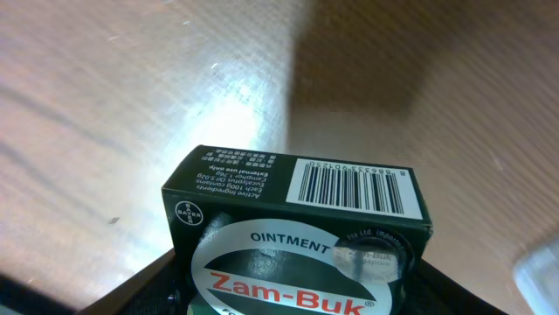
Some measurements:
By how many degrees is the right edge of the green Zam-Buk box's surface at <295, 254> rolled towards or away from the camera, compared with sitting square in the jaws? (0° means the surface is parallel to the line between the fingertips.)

11° towards

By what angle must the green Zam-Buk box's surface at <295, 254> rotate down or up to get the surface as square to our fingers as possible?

turn it 3° up

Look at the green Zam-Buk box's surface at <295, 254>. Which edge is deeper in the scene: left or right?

left

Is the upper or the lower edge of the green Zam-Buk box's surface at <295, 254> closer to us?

upper

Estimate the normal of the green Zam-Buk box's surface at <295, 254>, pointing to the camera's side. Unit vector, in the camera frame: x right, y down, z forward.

[-0.20, 0.48, -0.85]

